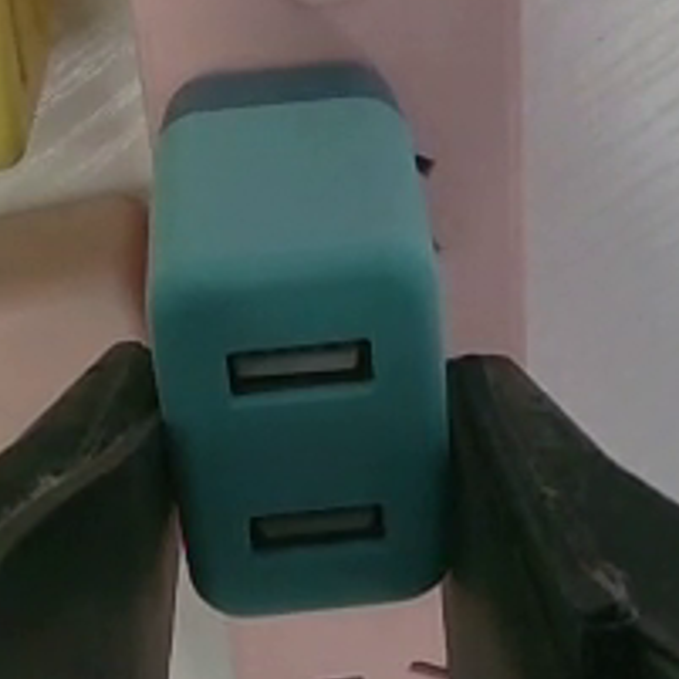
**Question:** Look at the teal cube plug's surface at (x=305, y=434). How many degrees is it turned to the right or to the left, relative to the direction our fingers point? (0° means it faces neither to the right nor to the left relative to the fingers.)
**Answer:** right by 5 deg

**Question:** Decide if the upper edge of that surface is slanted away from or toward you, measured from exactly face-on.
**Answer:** toward

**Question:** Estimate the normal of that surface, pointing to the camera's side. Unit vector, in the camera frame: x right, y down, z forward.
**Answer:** (0.08, 0.53, -0.85)

